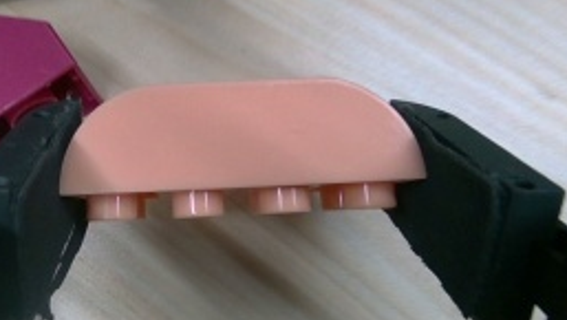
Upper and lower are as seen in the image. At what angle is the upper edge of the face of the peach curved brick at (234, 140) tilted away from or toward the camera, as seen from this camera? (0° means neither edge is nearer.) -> 7 degrees away
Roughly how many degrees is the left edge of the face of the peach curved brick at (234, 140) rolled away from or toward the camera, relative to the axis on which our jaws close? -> 2 degrees away
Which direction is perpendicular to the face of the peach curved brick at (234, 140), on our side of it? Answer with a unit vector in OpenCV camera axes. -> x=0.15, y=-0.08, z=-0.99
